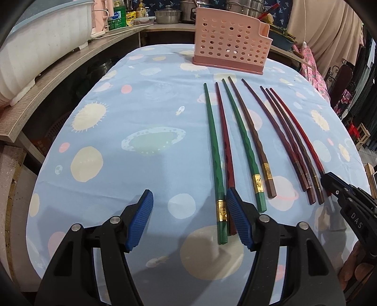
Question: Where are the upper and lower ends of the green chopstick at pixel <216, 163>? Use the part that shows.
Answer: <204, 83> and <223, 244>

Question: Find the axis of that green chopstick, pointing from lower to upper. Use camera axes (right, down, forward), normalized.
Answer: (0.00, -0.83, 0.56)

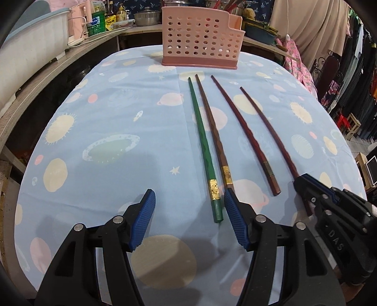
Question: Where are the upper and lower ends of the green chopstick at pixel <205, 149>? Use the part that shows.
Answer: <188, 77> and <219, 222>

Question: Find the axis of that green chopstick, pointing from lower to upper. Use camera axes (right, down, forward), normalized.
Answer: (-0.11, -0.82, 0.56)

